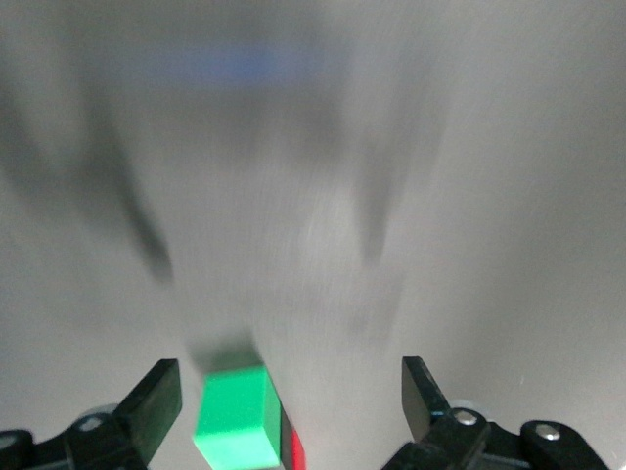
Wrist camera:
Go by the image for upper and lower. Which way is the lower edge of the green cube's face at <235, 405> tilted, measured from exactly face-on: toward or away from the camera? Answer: Toward the camera
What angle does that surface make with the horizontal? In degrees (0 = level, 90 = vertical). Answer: 77°
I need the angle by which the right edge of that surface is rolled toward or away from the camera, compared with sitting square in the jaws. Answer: Toward the camera by 6°
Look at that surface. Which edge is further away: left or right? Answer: The left edge
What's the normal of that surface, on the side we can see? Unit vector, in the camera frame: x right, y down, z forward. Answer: x=-0.12, y=-0.93, z=-0.36
